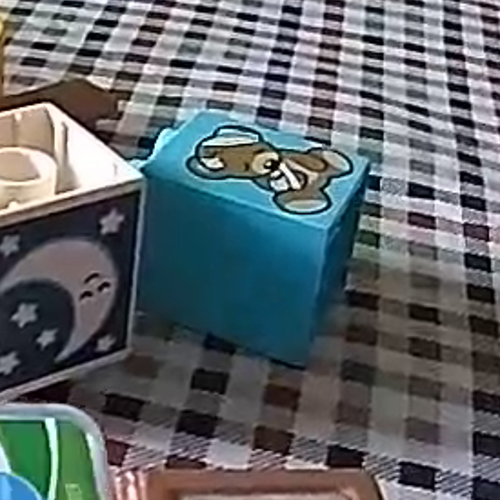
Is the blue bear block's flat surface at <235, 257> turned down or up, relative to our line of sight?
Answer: Down.
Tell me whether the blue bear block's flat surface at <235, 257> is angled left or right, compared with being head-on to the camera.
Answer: Left.
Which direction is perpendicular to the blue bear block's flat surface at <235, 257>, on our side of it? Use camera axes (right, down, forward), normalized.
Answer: (-0.35, 0.41, -0.84)
